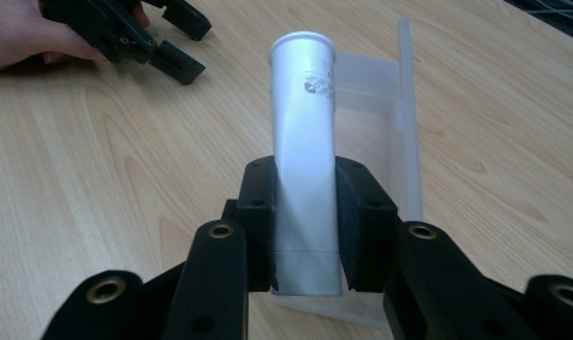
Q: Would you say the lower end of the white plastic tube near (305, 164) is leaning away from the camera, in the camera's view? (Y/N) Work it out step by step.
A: Ends: lower (312, 295); upper (298, 32)
Axis, upper to lower (right, down, forward): (0.03, 0.95, -0.32)
Result: N
